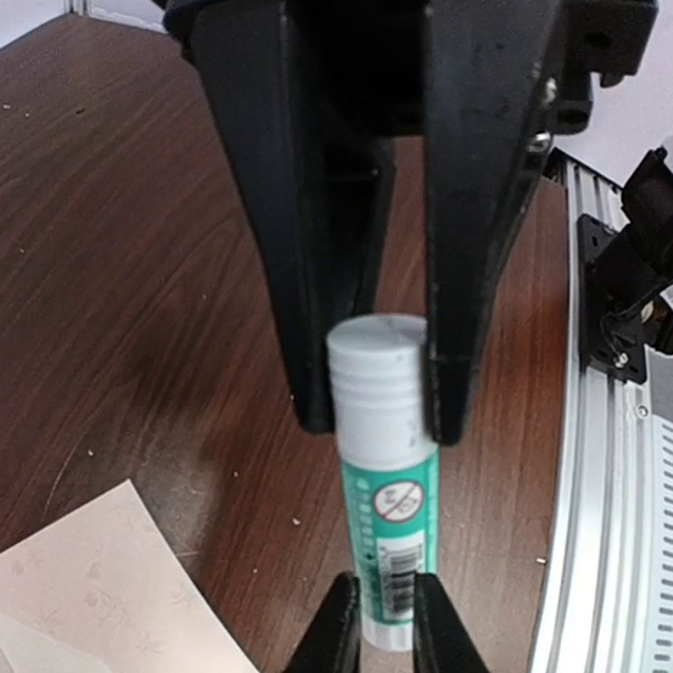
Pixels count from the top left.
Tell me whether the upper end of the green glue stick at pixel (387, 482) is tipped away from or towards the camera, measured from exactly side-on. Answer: towards
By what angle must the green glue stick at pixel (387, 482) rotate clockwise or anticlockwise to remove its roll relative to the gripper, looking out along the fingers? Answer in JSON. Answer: {"turn": "clockwise", "degrees": 2}
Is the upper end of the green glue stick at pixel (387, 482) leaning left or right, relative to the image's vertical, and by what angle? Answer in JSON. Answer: {"direction": "left", "degrees": 2}
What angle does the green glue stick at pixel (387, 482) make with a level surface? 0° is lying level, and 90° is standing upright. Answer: 50°
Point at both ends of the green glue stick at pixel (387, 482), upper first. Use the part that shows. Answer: (381, 314) and (394, 651)
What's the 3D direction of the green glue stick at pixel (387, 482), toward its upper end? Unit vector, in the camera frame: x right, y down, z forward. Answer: [-0.07, -0.93, -0.35]
